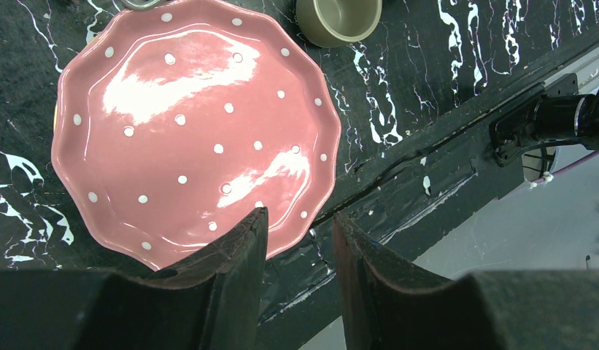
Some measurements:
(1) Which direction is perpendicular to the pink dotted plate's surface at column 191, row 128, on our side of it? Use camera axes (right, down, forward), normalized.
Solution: [0.45, 0.10, -0.89]
